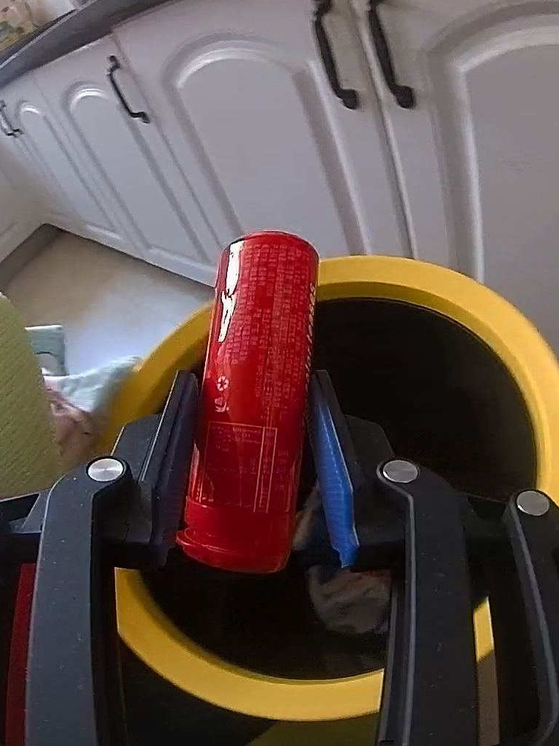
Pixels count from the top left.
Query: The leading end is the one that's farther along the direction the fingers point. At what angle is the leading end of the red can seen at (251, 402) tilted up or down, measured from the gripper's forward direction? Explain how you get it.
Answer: Ends: upper (270, 231); lower (230, 570)
Axis, lower to upper (right, down, forward): x=0.10, y=-0.98, z=0.18
Fingers: x=-0.06, y=-0.46, z=0.89
Result: up by 53°
